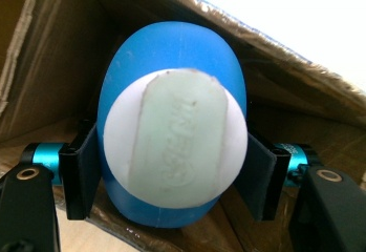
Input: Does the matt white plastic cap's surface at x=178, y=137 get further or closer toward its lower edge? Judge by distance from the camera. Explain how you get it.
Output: Normal (right, down, forward): x=0.13, y=0.24, z=-0.96
Result: Further.
